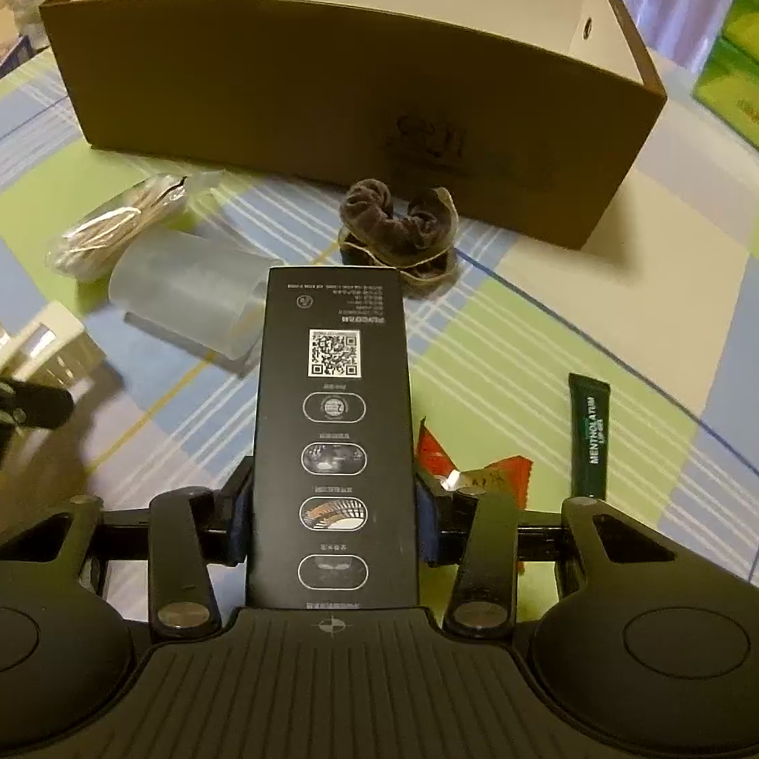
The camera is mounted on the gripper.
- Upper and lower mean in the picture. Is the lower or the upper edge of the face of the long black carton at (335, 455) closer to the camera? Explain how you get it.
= Normal (right, down, forward): [0.08, -0.46, -0.88]
Result: lower
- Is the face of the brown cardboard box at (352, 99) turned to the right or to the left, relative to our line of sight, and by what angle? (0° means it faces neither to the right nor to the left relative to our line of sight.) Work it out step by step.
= Normal (right, down, forward): [-0.25, 0.88, -0.41]
Result: 18 degrees left
